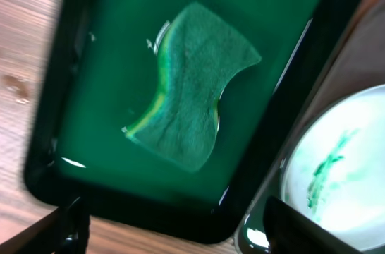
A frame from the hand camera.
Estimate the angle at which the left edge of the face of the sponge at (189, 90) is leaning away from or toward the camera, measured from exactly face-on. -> 5 deg toward.
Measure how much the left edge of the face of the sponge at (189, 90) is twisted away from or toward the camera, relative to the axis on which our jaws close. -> 2 deg toward.
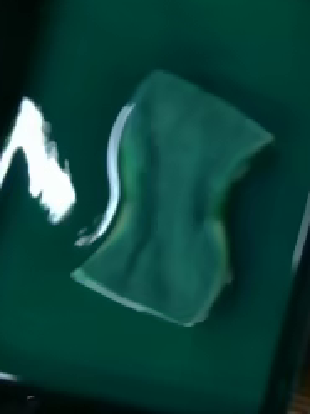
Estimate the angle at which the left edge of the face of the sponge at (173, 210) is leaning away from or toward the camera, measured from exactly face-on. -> 6 deg away.
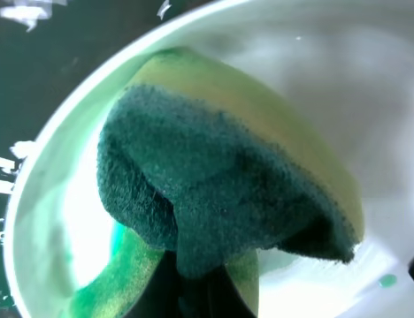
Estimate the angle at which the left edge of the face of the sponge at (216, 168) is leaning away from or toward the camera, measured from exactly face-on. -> 3 deg toward.
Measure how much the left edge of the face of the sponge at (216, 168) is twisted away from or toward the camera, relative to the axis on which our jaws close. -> 2 deg away.
